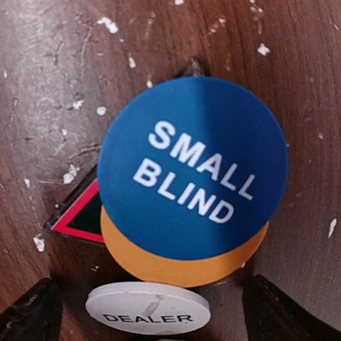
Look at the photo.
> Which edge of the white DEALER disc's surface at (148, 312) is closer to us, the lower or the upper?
upper
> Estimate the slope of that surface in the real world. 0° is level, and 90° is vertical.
14 degrees
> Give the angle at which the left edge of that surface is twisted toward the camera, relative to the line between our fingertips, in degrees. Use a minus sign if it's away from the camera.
-5
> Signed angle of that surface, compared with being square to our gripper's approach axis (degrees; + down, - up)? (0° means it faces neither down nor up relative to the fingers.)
6
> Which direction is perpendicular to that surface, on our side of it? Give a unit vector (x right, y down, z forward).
(-0.01, 0.55, -0.84)
